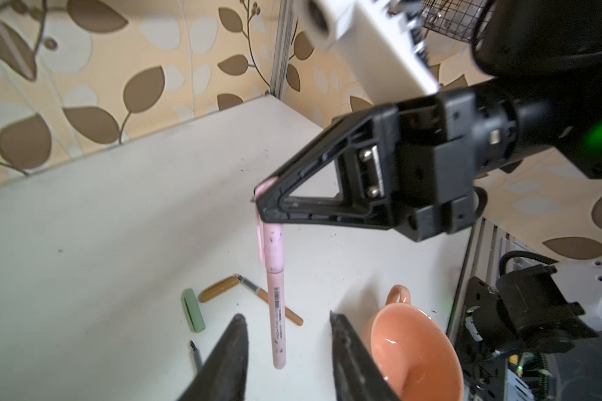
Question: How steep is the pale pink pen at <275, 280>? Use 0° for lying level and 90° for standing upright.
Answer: 58 deg

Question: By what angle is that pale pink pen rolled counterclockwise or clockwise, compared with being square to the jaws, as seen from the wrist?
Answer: counterclockwise by 2 deg

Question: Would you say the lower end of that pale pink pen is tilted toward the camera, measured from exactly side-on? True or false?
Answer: false

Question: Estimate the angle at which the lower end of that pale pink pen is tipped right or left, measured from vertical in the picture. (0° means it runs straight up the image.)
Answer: right by 3 deg

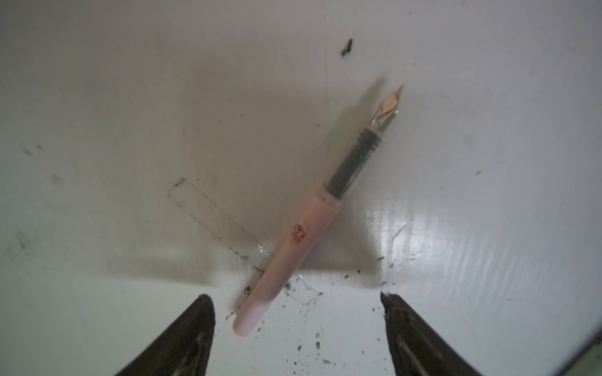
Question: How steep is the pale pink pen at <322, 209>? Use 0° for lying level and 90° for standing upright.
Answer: 3 deg

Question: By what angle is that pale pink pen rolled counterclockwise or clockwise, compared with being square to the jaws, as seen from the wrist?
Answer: clockwise by 33 deg

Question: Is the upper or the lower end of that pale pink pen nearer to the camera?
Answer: the upper end

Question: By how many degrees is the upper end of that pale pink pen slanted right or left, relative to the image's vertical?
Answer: right by 34 deg

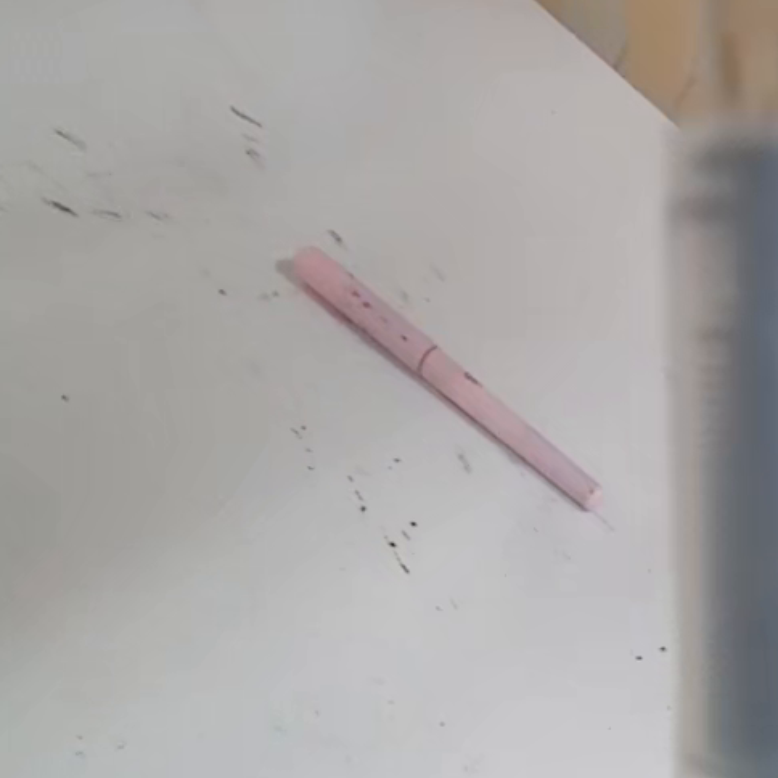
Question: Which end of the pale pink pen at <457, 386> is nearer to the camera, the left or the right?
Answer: the right end

